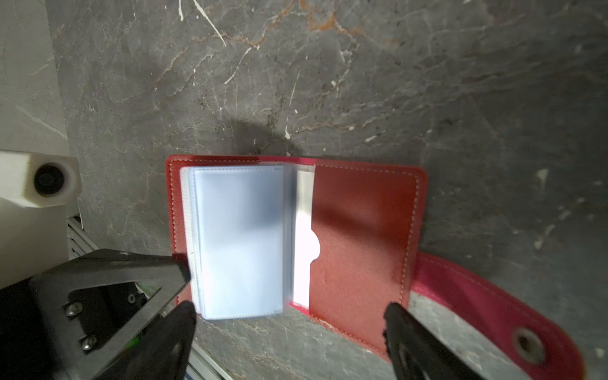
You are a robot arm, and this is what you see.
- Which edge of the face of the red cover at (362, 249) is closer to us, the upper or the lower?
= upper
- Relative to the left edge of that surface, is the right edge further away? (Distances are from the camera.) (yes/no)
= no
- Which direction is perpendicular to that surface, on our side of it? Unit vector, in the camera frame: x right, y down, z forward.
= x=-0.49, y=0.16, z=-0.86
